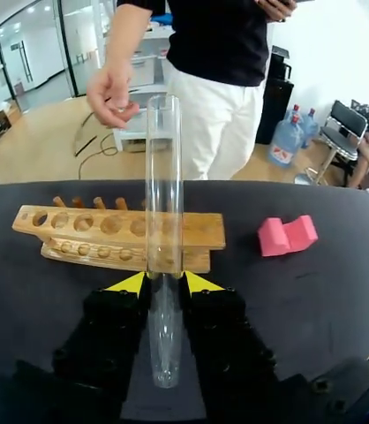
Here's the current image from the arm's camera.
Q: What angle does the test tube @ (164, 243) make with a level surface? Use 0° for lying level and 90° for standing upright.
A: 29°.
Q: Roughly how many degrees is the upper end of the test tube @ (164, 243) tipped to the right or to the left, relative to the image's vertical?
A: Left by 1°.
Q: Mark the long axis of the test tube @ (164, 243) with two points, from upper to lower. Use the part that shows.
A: (164, 94) and (167, 388)
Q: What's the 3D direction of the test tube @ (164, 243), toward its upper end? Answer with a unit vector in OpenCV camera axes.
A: x=-0.02, y=-0.99, z=0.11
